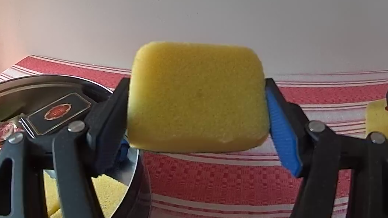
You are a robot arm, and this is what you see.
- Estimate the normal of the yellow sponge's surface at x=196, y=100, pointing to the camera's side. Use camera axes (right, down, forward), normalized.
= [0.08, -0.21, -0.97]
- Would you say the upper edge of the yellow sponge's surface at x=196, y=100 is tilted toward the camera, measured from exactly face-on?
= no
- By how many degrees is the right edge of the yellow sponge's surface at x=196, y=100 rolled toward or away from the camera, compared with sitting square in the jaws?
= 5° away
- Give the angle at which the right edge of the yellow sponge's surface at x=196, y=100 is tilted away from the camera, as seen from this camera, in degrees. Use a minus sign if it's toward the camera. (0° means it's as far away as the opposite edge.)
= 6
